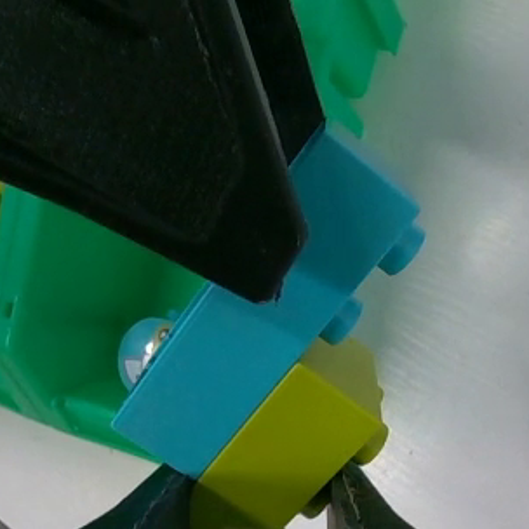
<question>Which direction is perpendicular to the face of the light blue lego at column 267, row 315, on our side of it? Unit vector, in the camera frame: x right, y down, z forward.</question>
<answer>(-0.08, 0.22, -0.97)</answer>
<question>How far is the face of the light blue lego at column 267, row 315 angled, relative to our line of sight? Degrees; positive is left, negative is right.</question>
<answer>5</answer>
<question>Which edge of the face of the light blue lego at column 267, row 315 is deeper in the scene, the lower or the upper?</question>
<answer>the lower edge</answer>
